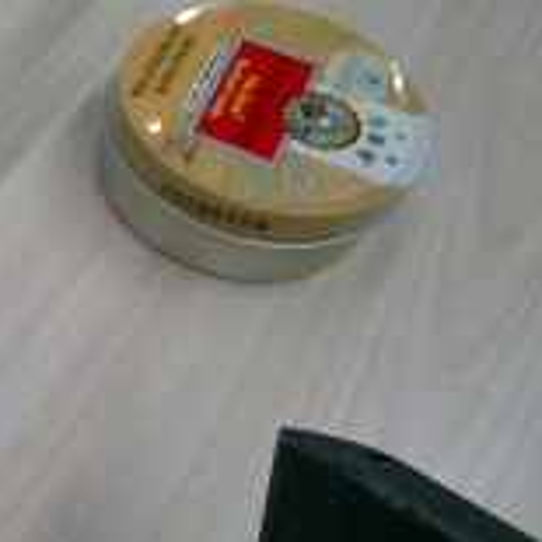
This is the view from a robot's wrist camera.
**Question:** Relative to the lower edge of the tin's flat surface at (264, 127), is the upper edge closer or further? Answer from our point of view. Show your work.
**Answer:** Normal (right, down, forward): [0.38, -0.59, -0.71]
Result: Further

